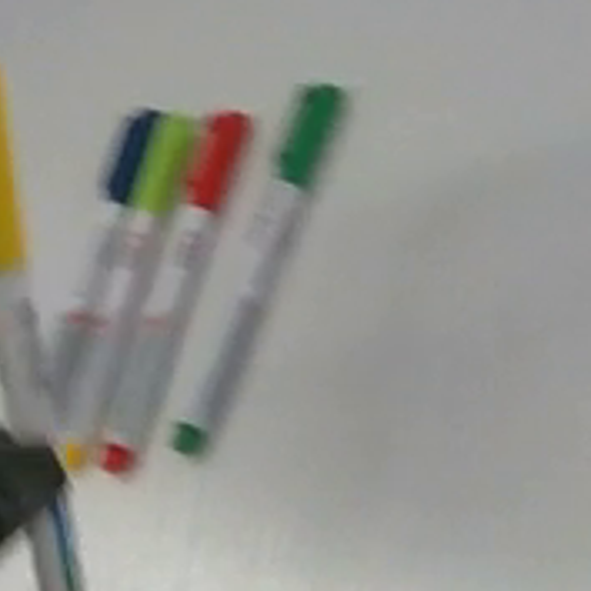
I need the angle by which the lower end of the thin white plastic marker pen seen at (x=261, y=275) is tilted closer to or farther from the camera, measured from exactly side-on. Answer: Closer to the camera by 25°.
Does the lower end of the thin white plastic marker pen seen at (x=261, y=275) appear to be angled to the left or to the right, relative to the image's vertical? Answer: To the left.
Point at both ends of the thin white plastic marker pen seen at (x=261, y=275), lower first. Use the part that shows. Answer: (x=199, y=458) and (x=326, y=83)
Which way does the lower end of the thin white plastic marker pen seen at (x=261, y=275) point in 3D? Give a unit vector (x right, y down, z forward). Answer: [-0.28, 0.87, -0.41]
